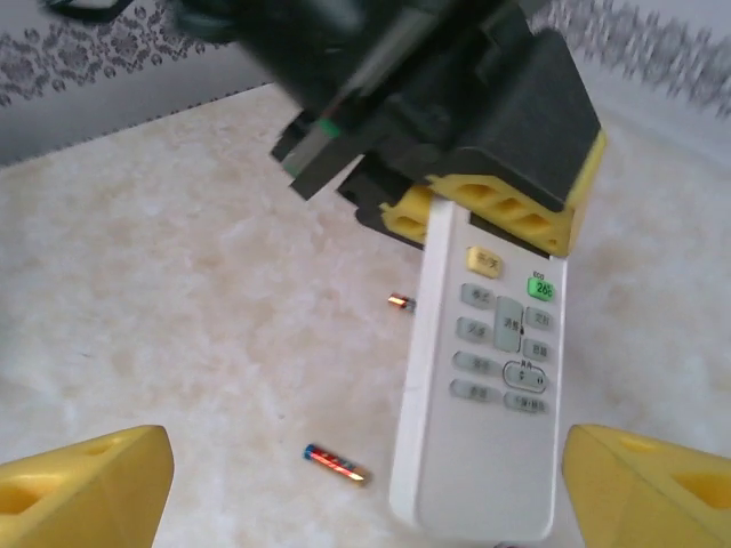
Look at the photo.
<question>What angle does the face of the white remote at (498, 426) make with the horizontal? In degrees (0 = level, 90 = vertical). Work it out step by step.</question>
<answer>Normal (right, down, forward): (0.46, -0.16, -0.87)
Up: (0.00, -0.65, -0.76)
Result: 40 degrees.</answer>
